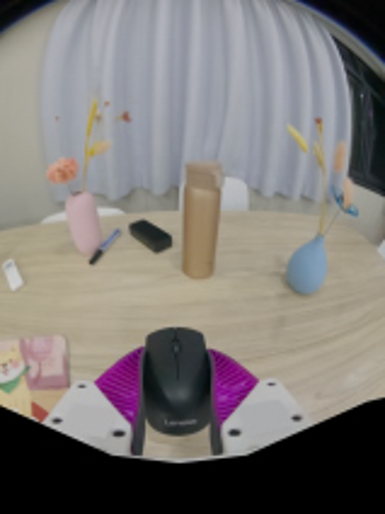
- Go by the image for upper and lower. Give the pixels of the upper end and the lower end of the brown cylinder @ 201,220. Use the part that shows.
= 204,162 and 196,277
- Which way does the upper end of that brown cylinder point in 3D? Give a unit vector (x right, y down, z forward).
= x=0.05, y=-0.81, z=-0.58
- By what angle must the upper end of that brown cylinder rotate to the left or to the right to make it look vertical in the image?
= Turn it 4° left.
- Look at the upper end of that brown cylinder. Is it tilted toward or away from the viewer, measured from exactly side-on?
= Toward.
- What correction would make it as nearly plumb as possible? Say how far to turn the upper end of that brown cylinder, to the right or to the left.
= Turn it 1° right.
